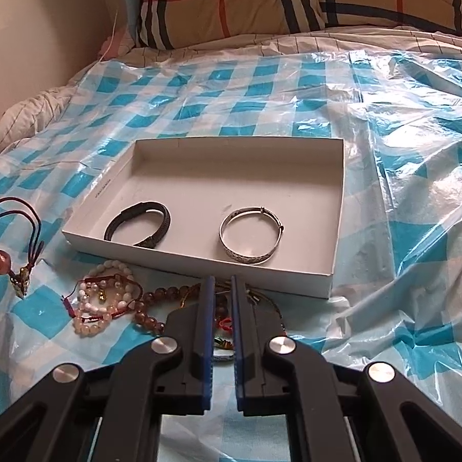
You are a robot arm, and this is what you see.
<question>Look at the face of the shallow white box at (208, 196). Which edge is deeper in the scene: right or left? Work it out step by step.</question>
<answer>Normal (right, down, forward): x=-0.20, y=-0.65, z=-0.74
Result: left</answer>
